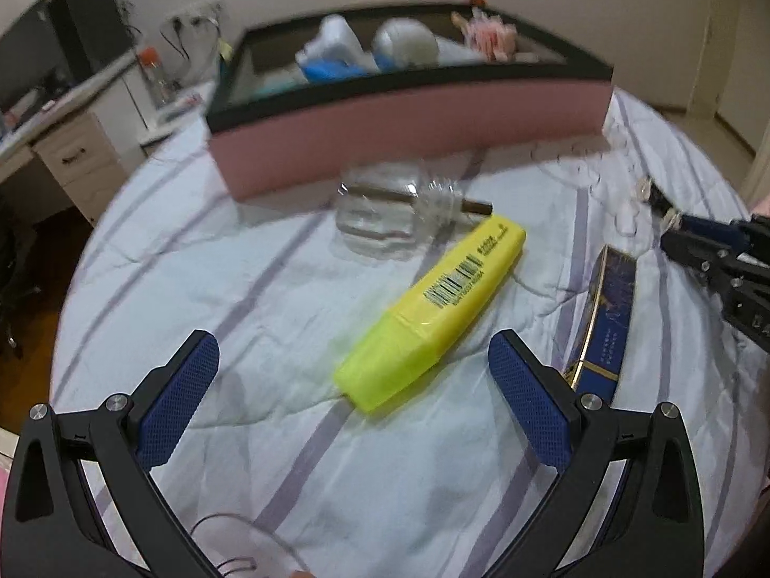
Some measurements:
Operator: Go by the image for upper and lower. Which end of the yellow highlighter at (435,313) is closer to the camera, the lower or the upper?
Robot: Lower.
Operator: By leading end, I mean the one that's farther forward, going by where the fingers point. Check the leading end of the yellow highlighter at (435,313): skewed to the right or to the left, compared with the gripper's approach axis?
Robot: Right.
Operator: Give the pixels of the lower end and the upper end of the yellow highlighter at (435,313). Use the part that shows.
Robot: (349,398) and (513,220)
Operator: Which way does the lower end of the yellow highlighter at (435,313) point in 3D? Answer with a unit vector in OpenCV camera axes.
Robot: x=-0.68, y=0.63, z=-0.37
